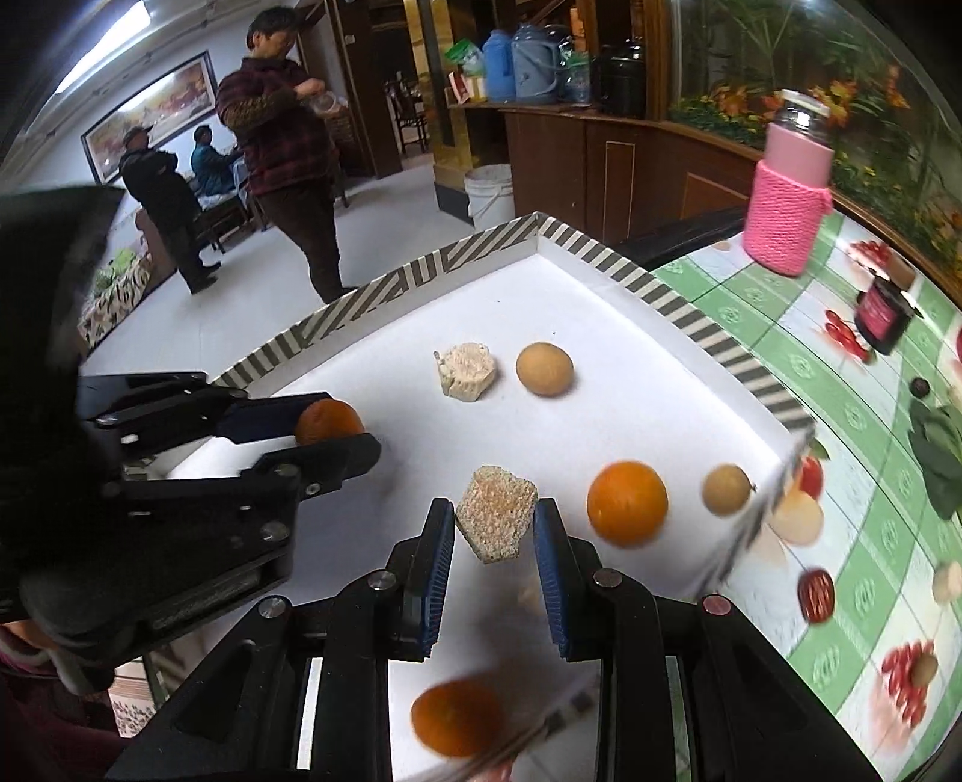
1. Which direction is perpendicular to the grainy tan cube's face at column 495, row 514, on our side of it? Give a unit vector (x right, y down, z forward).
[0.17, -0.40, -0.90]
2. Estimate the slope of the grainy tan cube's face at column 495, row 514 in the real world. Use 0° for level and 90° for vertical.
19 deg
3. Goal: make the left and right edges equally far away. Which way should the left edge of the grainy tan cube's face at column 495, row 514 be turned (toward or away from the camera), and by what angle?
turn it away from the camera by 12 deg
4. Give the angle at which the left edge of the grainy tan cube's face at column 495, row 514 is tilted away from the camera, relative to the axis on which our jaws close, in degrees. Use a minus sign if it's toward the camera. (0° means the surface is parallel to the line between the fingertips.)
-11
